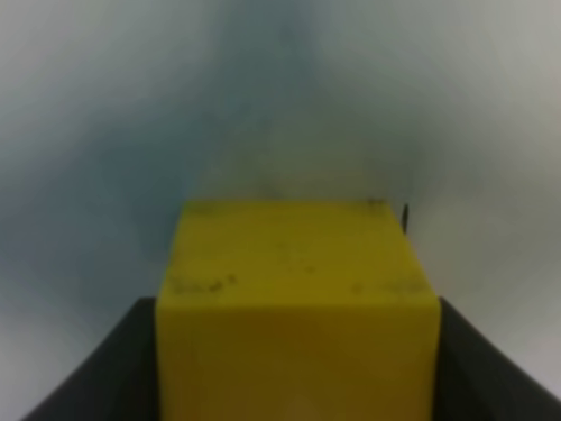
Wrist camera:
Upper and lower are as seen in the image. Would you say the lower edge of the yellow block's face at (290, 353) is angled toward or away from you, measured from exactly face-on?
away
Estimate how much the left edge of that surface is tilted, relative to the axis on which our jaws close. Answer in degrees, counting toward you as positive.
4
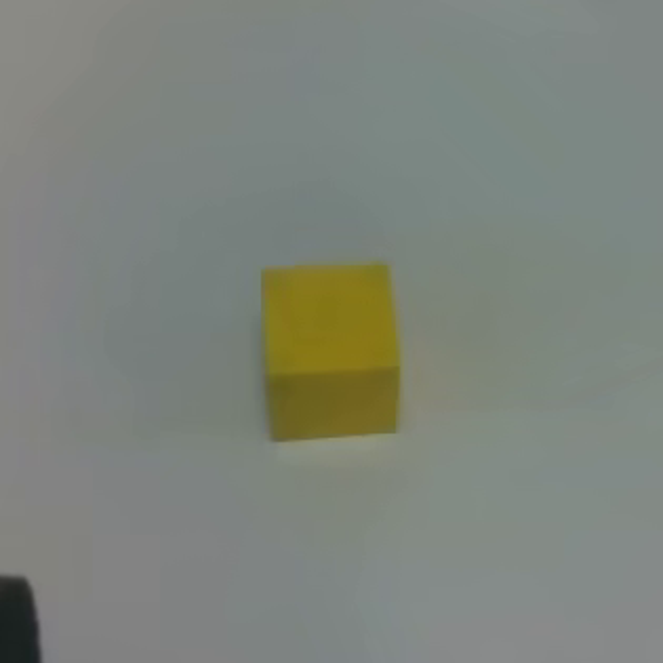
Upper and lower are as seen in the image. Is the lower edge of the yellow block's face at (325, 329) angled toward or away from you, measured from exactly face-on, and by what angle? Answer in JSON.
{"direction": "toward", "degrees": 34}
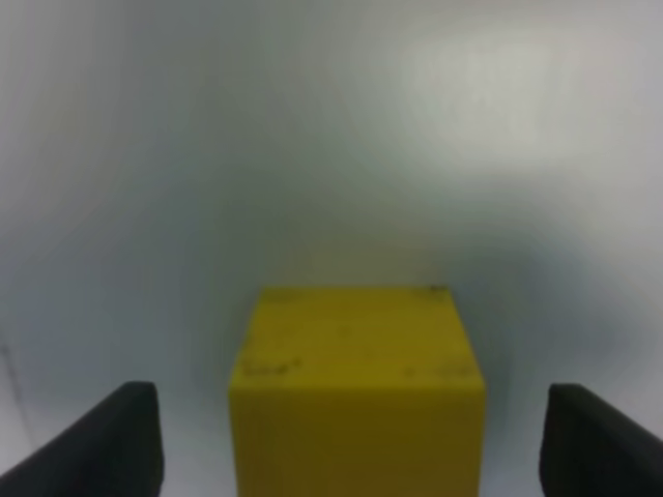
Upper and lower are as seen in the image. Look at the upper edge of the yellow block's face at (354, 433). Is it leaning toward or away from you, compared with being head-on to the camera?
toward
